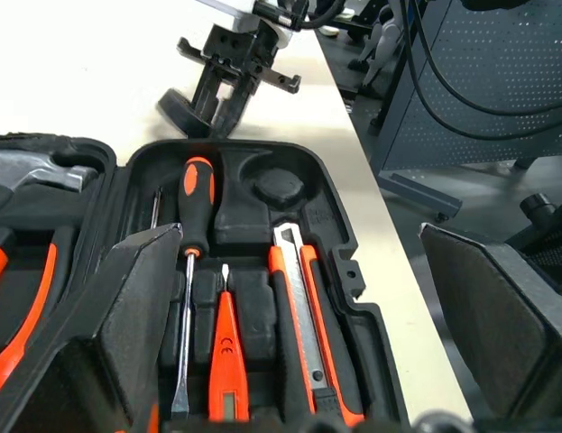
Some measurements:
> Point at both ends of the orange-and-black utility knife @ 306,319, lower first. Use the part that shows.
329,430 and 285,223
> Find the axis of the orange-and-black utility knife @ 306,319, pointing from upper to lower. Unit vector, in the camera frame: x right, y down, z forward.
(0.15, 0.75, -0.65)
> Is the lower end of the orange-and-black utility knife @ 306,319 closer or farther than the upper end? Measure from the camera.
closer
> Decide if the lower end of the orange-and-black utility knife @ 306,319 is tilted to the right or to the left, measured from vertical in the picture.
to the right
